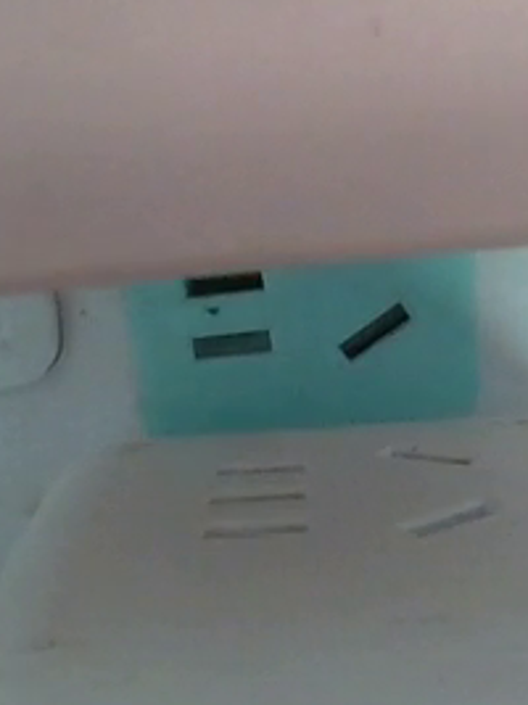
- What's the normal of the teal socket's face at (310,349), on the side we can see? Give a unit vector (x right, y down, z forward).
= [0.01, 0.25, -0.97]
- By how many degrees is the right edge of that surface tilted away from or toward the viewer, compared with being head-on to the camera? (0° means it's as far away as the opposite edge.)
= 3 degrees away from the viewer.
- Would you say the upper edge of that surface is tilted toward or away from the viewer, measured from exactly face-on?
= Toward the viewer.
